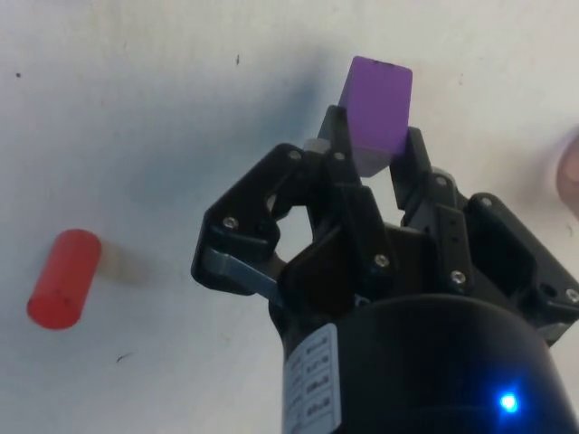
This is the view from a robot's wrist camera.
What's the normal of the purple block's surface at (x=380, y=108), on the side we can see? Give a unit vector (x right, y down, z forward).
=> x=0.09, y=-0.32, z=-0.94
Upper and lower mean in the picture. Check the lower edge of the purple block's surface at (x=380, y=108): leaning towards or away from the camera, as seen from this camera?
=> Towards the camera.
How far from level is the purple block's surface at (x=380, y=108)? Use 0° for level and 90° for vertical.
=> 54°.
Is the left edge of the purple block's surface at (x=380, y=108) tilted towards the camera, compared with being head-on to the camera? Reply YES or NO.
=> YES
